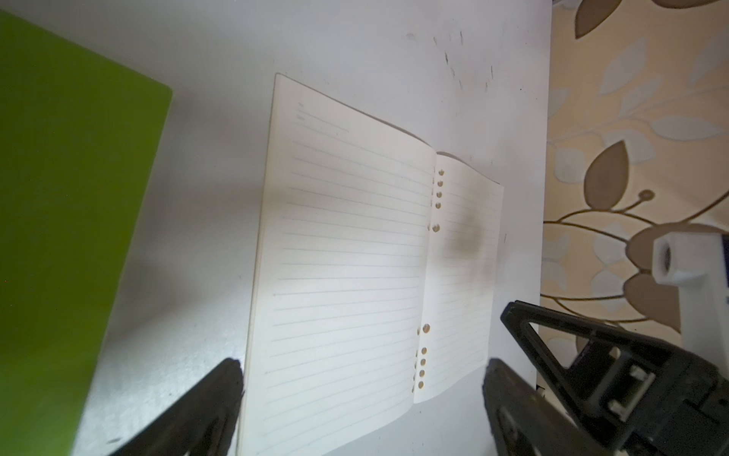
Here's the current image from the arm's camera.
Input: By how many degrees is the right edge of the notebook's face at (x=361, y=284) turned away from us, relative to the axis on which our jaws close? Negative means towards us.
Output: 40
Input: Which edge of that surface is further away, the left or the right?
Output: Right.
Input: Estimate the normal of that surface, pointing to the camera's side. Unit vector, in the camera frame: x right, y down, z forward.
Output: (0.65, 0.06, -0.76)
